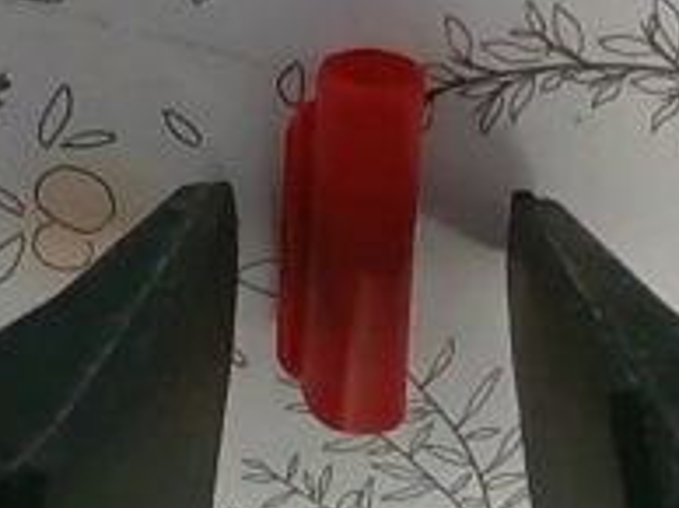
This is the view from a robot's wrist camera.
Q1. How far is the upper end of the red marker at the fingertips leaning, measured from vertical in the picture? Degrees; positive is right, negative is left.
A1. 5

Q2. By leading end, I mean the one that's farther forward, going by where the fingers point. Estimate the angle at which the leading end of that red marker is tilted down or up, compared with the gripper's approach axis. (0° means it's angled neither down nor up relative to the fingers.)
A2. Up by 59°

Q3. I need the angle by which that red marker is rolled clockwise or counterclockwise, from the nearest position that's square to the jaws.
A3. Clockwise by 5°

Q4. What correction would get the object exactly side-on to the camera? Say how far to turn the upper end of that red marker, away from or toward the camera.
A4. Turn it away from the camera by 27°

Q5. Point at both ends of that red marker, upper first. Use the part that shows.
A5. [366, 51] and [335, 429]

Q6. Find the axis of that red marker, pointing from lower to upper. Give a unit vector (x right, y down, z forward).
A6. x=0.07, y=-0.88, z=-0.46

